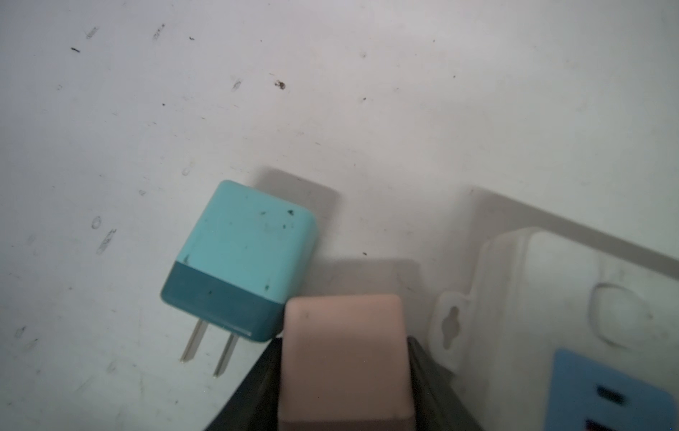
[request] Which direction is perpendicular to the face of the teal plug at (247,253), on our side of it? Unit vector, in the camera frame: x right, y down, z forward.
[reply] x=-0.04, y=-0.30, z=-0.95
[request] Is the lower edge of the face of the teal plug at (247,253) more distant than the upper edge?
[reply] No
